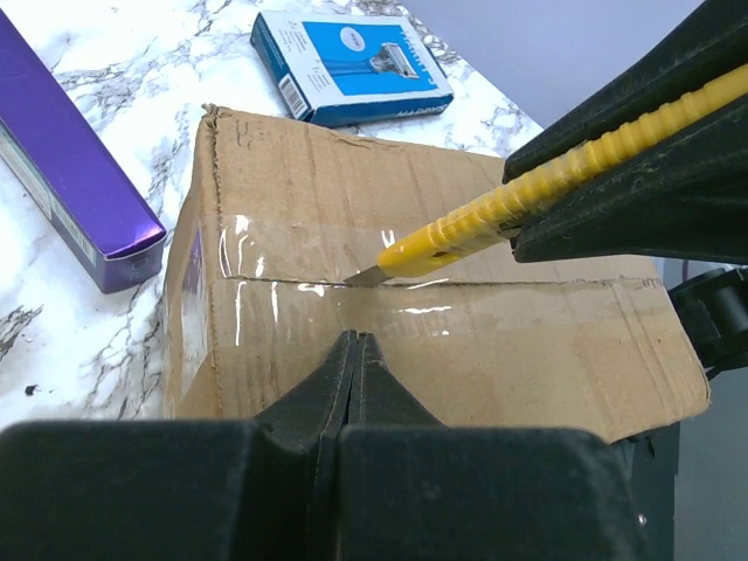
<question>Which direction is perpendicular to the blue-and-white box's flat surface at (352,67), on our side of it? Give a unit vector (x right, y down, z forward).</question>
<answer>(0.47, -0.40, -0.79)</answer>
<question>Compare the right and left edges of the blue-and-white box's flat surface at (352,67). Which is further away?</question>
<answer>The right edge.</answer>
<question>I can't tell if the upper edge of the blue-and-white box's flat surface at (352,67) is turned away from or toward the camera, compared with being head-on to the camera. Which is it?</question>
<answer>Away from the camera.</answer>
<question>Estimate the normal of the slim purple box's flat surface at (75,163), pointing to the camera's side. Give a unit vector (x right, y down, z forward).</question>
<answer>(0.43, -0.41, -0.80)</answer>
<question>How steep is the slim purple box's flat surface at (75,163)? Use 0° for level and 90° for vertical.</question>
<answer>1°.</answer>
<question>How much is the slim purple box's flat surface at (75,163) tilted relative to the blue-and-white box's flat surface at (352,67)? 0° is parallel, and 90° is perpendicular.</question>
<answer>3°.</answer>
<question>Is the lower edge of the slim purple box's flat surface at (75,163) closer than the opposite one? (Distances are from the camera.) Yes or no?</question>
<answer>Yes.</answer>
